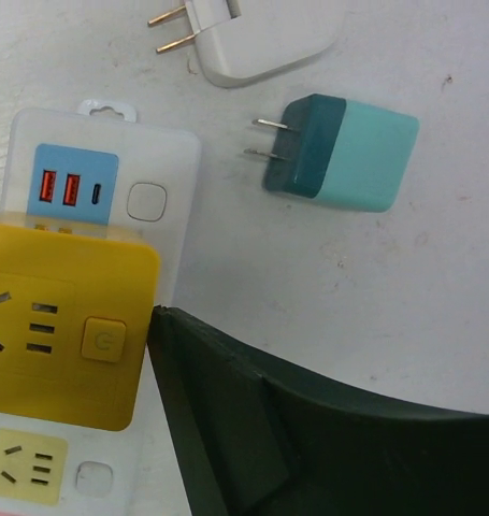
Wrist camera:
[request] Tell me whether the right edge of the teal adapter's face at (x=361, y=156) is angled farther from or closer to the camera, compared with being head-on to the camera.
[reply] farther
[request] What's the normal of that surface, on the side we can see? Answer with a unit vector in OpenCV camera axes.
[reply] (0.41, 0.14, -0.90)
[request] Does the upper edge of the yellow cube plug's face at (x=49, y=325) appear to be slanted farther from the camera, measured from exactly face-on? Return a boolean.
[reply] false
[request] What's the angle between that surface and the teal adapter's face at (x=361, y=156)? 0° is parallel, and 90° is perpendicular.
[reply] 5 degrees
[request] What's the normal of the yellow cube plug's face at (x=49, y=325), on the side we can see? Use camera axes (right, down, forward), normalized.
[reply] (0.34, 0.14, -0.93)
